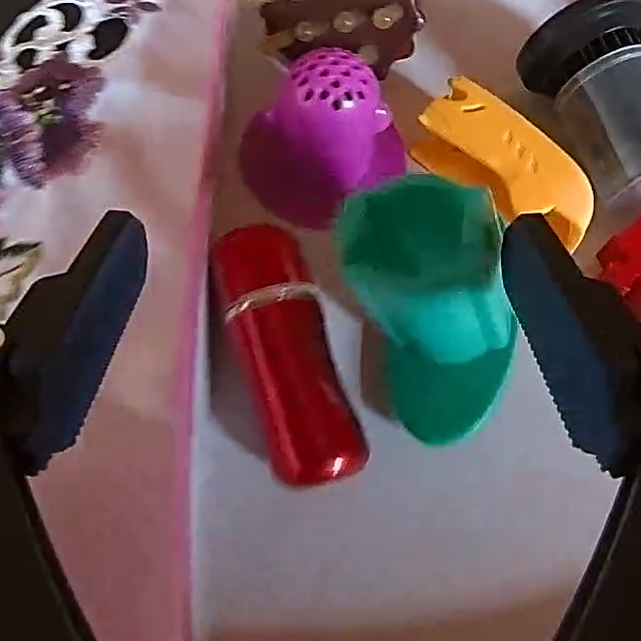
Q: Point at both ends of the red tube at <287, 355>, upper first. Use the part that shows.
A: <246, 227> and <333, 481>
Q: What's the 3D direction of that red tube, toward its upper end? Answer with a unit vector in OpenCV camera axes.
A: x=-0.32, y=-0.92, z=0.24
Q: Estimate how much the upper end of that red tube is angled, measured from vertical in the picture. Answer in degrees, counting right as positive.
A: -19
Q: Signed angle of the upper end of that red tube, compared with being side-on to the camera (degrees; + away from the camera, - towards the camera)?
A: 12
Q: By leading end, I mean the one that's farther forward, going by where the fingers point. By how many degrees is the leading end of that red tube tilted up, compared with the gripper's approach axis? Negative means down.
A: 34
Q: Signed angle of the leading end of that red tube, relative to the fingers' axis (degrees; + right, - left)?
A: -22
